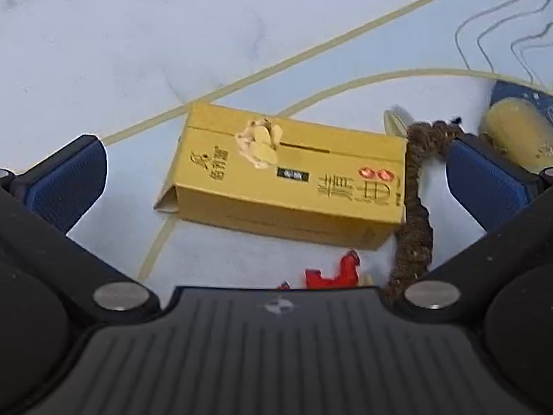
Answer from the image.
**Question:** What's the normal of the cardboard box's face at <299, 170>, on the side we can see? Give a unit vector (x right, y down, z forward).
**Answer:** x=0.10, y=-0.32, z=-0.94

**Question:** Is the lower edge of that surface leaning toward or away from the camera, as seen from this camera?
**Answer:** Toward

